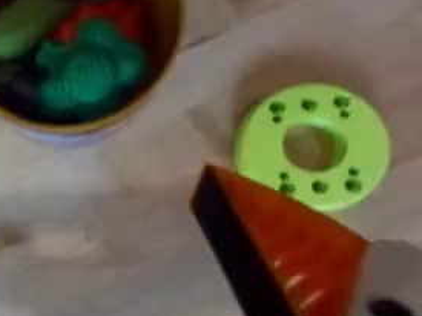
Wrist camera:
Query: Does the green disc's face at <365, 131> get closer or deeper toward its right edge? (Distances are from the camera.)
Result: deeper
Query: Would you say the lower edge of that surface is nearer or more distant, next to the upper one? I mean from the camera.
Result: nearer
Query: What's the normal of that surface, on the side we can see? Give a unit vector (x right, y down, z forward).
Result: x=0.20, y=-0.25, z=-0.95
